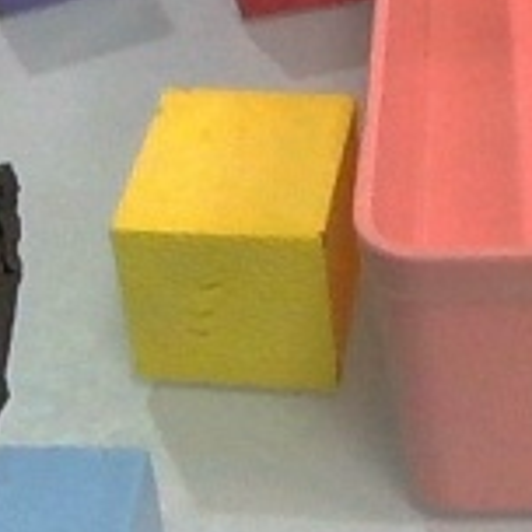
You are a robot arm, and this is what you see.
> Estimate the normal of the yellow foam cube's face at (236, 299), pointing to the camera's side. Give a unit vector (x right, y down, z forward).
[-0.20, 0.70, -0.68]
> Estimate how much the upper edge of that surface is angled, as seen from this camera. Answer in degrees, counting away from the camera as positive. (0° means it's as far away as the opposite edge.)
-47
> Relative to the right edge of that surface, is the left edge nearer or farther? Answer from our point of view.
farther
